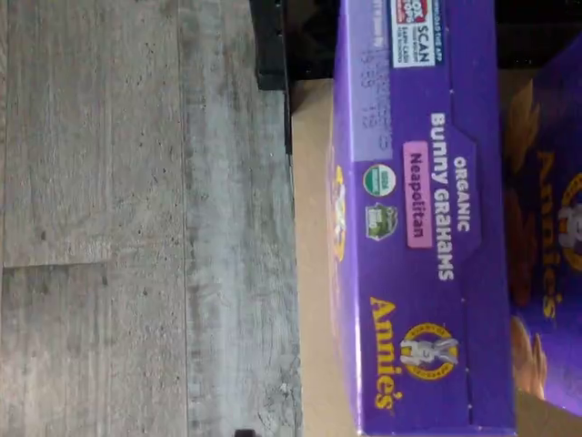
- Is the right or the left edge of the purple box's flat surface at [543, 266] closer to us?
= right
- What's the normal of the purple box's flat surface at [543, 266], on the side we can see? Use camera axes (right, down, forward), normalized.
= [-1.00, 0.01, 0.01]
